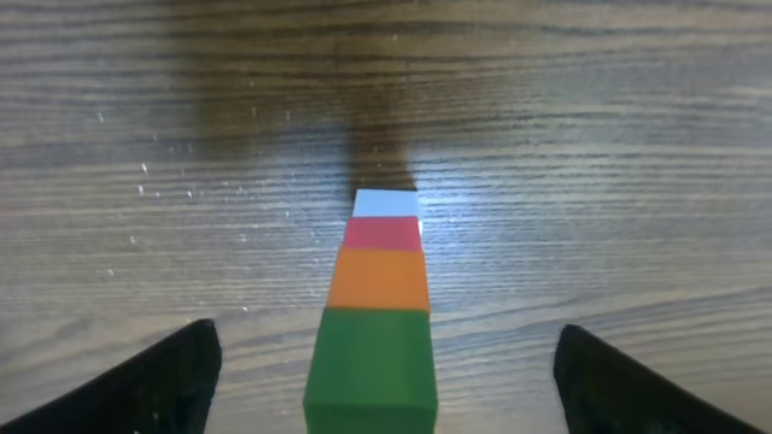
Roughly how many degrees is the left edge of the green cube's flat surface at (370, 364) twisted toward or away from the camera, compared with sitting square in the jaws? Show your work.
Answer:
Normal (right, down, forward): (0.03, -0.86, -0.51)
Line between the fingertips: (1.00, 0.02, 0.00)
Result: 1 degree toward
